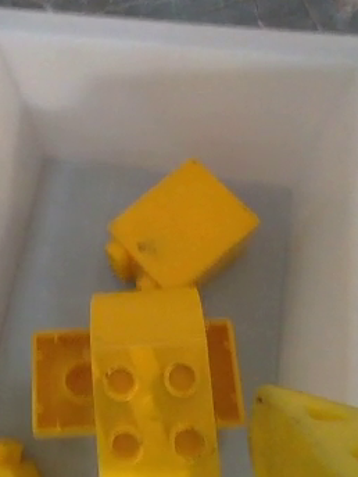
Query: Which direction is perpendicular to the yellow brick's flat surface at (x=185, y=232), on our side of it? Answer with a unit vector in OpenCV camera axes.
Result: x=-0.03, y=-0.35, z=-0.93
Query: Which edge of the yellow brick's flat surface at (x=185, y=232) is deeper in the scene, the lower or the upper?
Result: upper
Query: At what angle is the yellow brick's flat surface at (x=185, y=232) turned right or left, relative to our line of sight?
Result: 1 deg left
